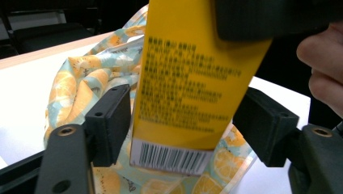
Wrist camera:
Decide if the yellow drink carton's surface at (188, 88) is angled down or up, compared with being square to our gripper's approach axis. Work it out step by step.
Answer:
Normal (right, down, forward): [-0.06, 0.51, -0.86]
Fingers: [0.00, -0.30, 0.95]
Result: down
